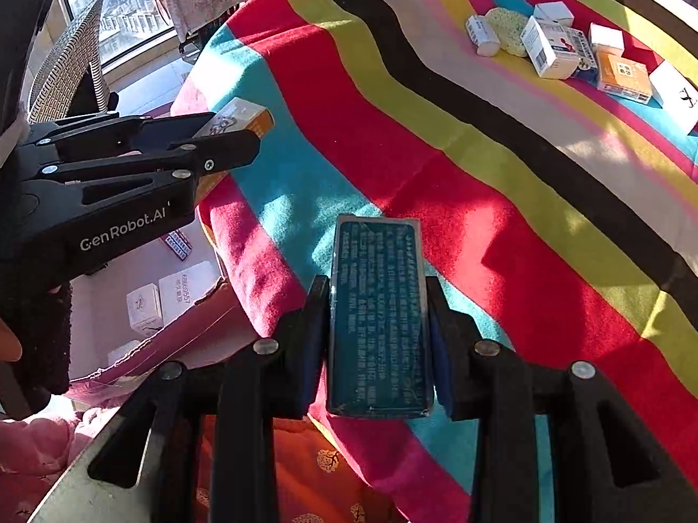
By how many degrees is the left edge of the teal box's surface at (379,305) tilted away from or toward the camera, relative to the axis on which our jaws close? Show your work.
Normal (right, down, forward): (-0.02, -0.42, -0.91)
Line between the fingertips: (1.00, 0.01, -0.08)
Result: Toward the camera by 3°.
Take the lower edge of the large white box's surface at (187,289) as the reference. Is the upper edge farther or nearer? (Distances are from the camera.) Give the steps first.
Normal (right, down, forward): (-0.10, -0.56, -0.82)
Result: Farther.
